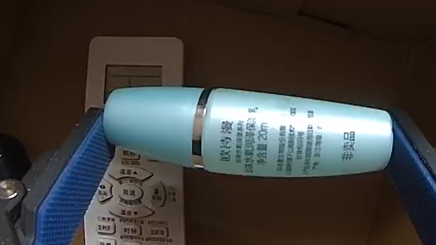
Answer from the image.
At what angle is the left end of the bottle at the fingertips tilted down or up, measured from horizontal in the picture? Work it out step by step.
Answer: Ends: left (102, 113); right (392, 142)
Result: up by 6°
